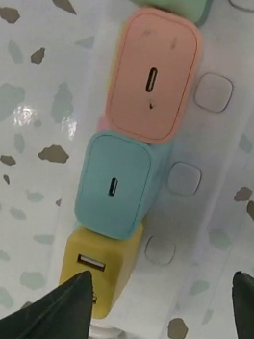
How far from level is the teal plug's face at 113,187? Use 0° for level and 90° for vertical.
6°
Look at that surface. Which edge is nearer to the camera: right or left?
the right edge
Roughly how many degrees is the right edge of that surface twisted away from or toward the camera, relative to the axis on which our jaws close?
5° toward the camera
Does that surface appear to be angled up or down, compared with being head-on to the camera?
down
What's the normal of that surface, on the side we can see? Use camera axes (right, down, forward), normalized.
[-0.18, 0.21, -0.96]
